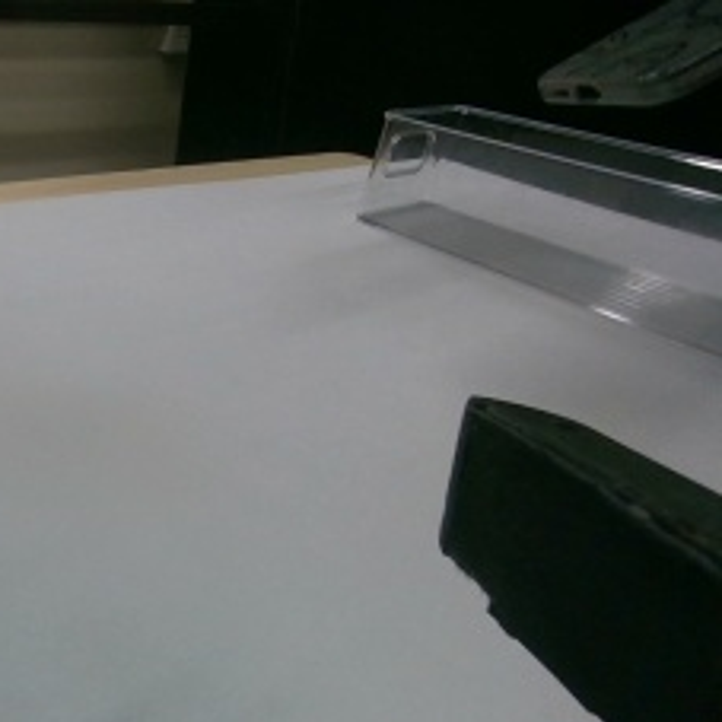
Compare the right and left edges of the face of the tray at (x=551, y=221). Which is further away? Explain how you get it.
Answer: Normal (right, down, forward): [-0.56, 0.28, -0.78]
Result: left
